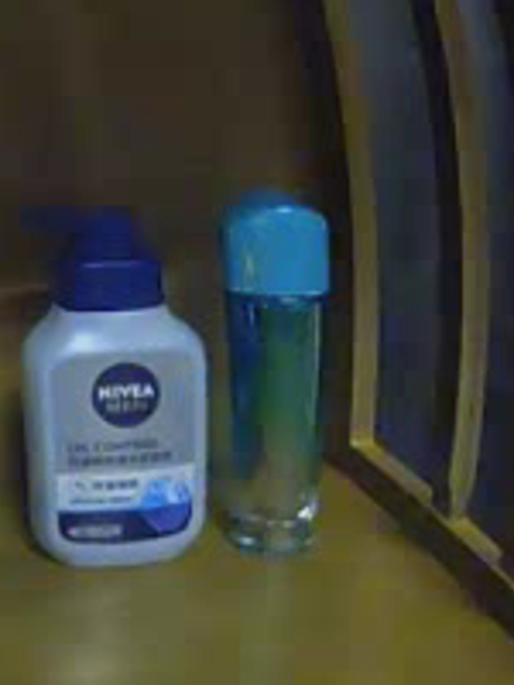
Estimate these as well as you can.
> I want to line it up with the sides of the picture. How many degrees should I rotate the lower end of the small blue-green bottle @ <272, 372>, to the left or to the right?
turn it to the right by 2 degrees
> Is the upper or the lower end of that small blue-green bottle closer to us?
the upper end
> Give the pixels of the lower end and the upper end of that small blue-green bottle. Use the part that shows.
<258, 553> and <269, 192>
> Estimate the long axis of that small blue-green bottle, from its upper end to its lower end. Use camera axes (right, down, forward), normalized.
x=-0.06, y=0.95, z=0.30
